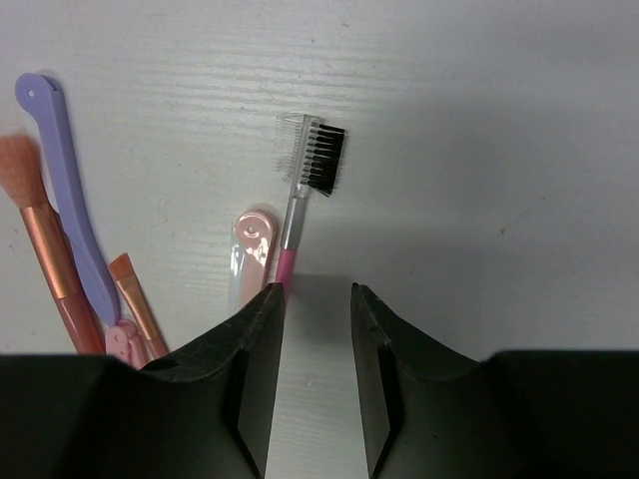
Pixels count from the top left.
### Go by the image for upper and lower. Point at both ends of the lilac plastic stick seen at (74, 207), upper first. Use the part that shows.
(35, 73) and (109, 326)

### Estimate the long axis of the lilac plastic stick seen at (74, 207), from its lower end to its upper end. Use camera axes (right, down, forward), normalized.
(-0.14, -0.96, -0.25)

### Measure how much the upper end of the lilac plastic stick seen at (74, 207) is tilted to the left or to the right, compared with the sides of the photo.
16° left.

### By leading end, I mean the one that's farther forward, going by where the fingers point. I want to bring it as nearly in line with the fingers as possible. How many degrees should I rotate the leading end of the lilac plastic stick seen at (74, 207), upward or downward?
Turn it 55° down.

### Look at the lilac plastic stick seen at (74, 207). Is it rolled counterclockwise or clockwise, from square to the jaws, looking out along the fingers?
CCW.

